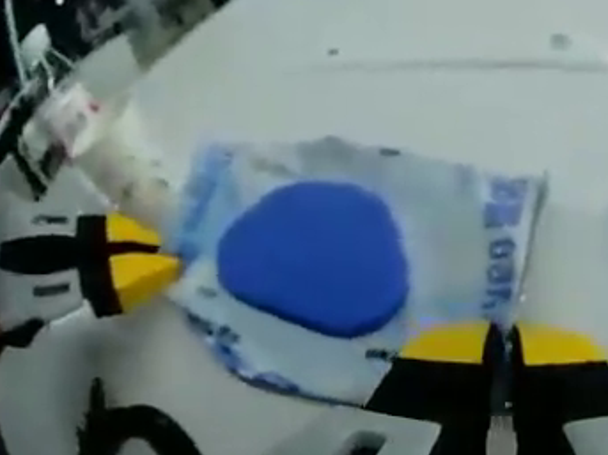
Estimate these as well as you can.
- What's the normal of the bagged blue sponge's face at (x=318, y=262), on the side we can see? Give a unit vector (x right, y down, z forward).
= (-0.48, -0.53, -0.70)
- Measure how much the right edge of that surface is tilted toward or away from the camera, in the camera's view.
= toward the camera by 31 deg
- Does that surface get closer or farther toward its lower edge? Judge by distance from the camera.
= closer
